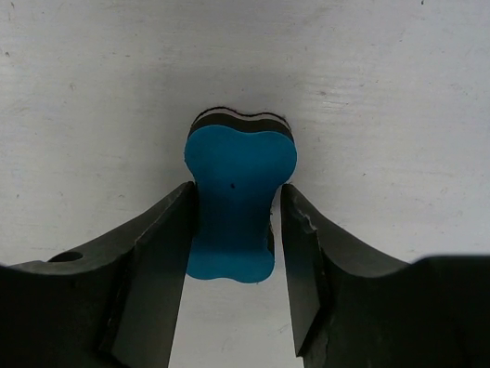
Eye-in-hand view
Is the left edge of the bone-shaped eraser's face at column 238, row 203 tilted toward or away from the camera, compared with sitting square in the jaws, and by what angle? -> 1 degree toward the camera
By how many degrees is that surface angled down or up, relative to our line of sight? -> 36 degrees down
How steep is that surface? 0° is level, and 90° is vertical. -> 1 degree
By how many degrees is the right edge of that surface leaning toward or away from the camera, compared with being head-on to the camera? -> 1 degree toward the camera
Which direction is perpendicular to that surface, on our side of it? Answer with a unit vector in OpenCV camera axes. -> x=0.00, y=0.55, z=-0.84
